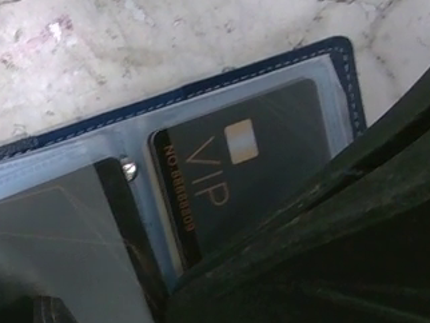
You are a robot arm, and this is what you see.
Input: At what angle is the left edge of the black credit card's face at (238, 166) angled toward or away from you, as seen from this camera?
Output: toward by 33 degrees
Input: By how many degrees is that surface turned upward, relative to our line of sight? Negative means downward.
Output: 2
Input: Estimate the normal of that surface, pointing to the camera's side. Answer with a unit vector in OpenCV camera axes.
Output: x=0.52, y=-0.03, z=-0.85
